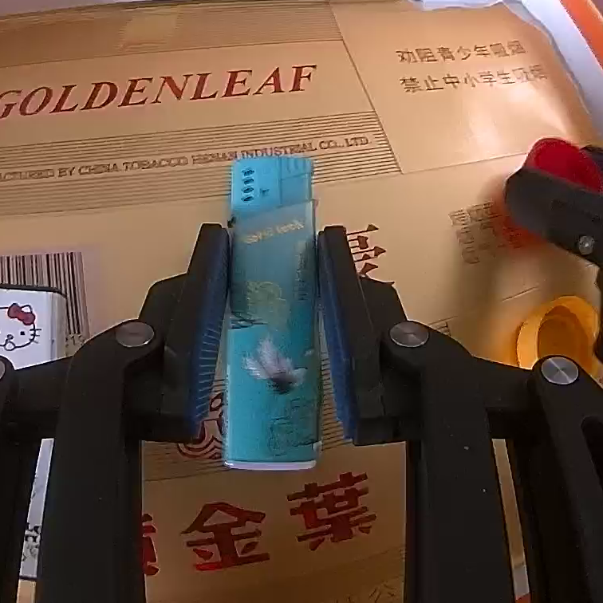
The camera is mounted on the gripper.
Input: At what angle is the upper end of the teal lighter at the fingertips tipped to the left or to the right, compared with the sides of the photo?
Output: 0 degrees
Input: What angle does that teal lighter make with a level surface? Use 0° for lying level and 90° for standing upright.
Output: 4 degrees
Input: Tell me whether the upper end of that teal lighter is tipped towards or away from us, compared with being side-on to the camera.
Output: Away
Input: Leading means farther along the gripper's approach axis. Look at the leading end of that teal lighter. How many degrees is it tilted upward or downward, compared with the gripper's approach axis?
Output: Up by 43 degrees
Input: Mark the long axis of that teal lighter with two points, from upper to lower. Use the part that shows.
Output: 275,156 and 276,470
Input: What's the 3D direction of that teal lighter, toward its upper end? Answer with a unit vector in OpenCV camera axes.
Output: [-0.02, -0.98, 0.17]
